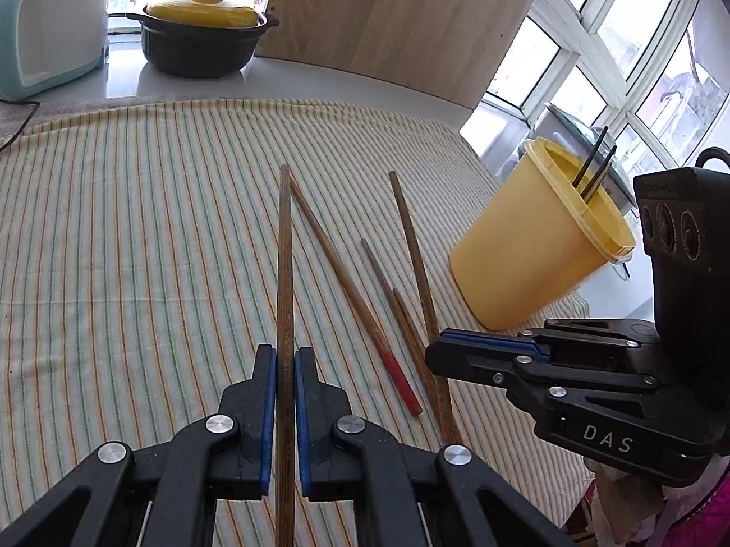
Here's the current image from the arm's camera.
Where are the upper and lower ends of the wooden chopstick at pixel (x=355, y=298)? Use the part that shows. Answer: (x=289, y=182) and (x=416, y=415)
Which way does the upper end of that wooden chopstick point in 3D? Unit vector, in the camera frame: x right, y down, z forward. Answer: (-0.48, -0.81, 0.33)
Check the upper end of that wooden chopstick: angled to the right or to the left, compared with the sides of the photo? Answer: left
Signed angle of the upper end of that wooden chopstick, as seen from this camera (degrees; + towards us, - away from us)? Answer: -19
